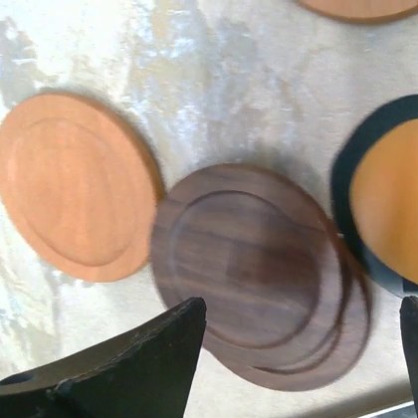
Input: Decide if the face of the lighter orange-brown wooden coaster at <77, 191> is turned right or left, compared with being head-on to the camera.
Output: left
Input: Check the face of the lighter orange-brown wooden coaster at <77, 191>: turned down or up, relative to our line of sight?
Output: down
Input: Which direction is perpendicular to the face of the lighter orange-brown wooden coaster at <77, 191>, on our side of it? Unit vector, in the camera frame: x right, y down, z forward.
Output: x=-0.49, y=0.28, z=-0.83
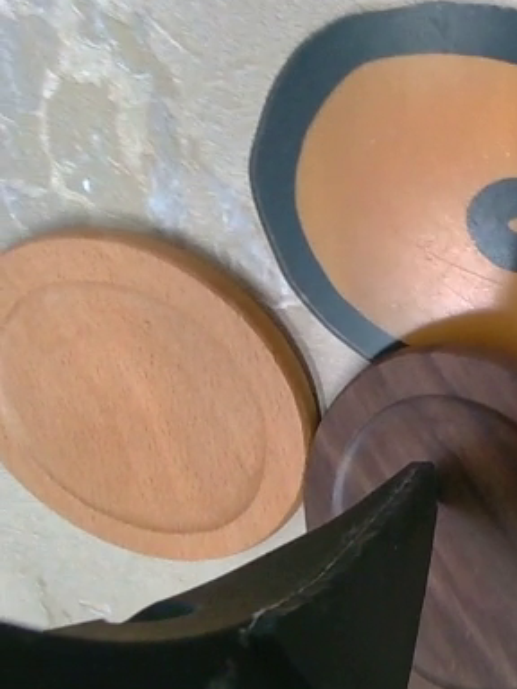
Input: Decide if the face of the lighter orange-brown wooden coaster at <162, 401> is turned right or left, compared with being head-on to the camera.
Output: left
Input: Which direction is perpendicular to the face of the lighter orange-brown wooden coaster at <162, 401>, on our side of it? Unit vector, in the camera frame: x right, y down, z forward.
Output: x=-0.51, y=0.41, z=-0.76
